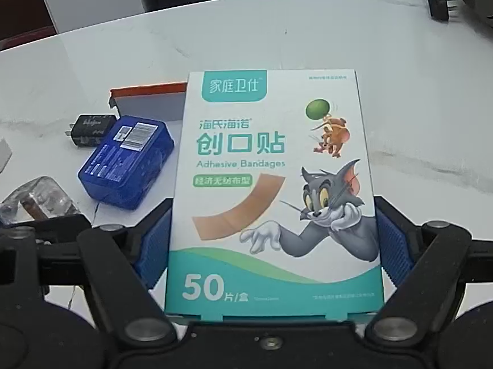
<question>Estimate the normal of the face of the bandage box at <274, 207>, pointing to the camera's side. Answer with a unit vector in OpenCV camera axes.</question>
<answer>(-0.06, -0.43, -0.90)</answer>
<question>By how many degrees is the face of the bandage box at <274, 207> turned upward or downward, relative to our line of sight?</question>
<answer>Up by 23°</answer>
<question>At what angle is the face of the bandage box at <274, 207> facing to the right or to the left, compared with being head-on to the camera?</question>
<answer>0°</answer>
